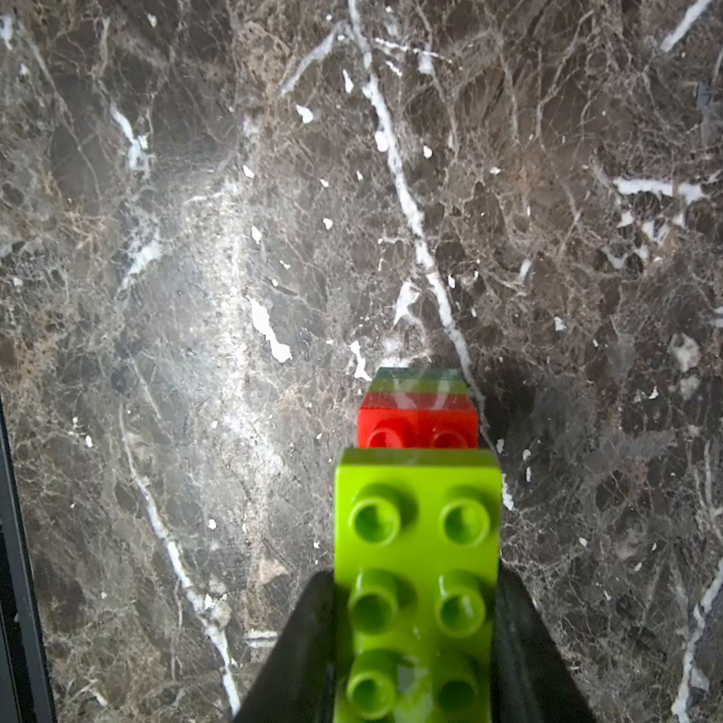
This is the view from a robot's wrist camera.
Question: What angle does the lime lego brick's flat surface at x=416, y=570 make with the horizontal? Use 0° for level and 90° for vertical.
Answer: 7 deg

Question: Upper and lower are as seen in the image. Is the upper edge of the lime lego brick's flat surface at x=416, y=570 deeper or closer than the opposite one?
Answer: Closer

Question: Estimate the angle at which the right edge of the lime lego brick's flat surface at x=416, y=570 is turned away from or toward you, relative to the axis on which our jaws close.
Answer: 1 deg away

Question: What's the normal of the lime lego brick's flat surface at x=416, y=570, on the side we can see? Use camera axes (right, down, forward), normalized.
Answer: [-0.09, 0.09, -0.99]

